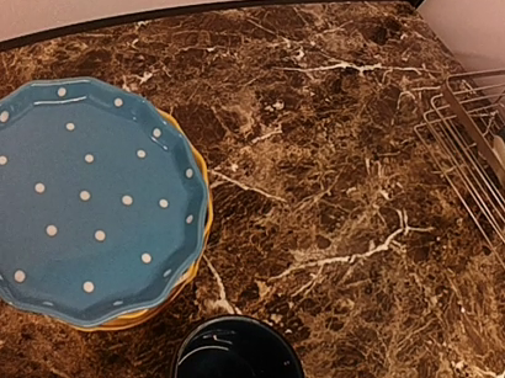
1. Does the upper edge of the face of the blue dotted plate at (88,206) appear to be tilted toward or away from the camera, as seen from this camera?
Away.
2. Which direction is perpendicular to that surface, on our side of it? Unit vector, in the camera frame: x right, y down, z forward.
(0.43, -0.50, -0.75)
